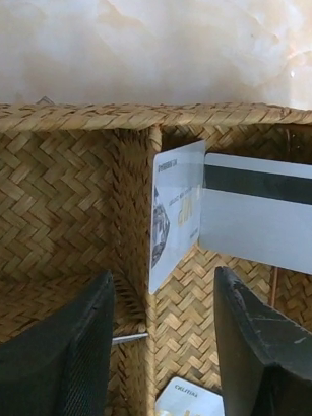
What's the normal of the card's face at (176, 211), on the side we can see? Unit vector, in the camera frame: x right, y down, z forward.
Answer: (0.95, 0.11, -0.30)
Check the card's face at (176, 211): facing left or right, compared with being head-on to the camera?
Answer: Right.
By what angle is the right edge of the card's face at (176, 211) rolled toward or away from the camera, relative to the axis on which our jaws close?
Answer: Away from the camera by 73°.
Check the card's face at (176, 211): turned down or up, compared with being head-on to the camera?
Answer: Down.
